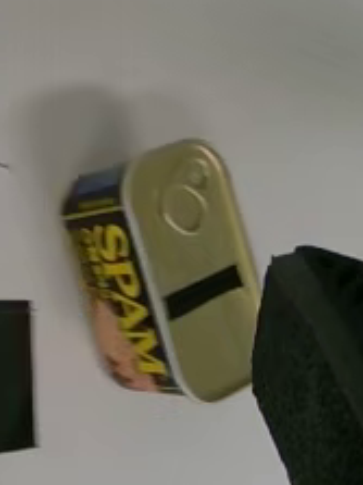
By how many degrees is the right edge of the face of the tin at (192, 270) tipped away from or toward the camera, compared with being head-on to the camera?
36 deg away
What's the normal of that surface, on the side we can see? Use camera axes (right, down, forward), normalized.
[0.58, -0.04, -0.81]
